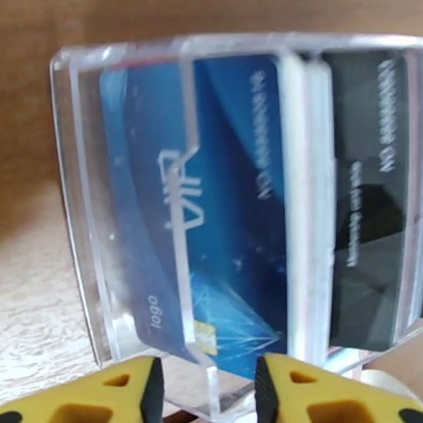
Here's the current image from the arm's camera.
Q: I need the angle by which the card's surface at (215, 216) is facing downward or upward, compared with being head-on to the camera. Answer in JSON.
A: {"direction": "down", "degrees": 21}
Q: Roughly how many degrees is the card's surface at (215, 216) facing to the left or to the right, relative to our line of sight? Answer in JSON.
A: {"direction": "left", "degrees": 27}
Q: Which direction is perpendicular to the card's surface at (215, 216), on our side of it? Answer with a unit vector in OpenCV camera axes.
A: x=-0.44, y=0.32, z=-0.84
